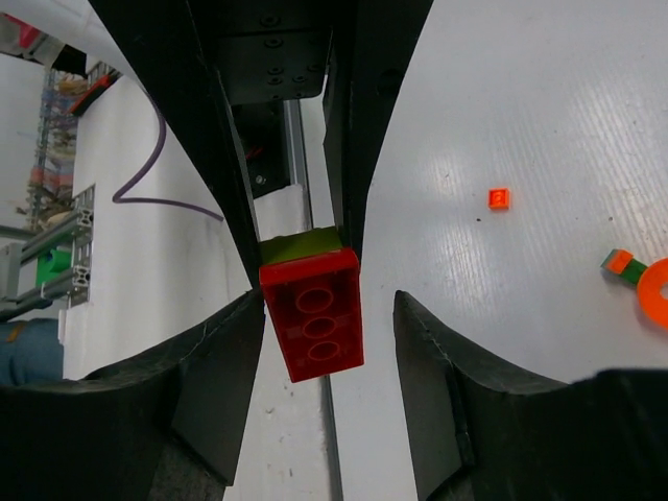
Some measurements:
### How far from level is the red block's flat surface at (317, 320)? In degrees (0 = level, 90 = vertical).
71 deg

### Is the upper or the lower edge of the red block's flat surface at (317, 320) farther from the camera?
lower

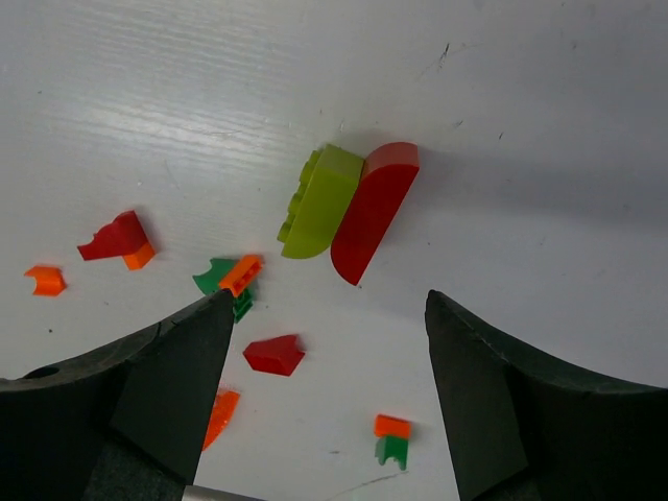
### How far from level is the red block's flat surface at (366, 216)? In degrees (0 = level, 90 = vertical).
1 deg

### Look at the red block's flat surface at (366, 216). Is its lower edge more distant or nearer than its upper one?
more distant

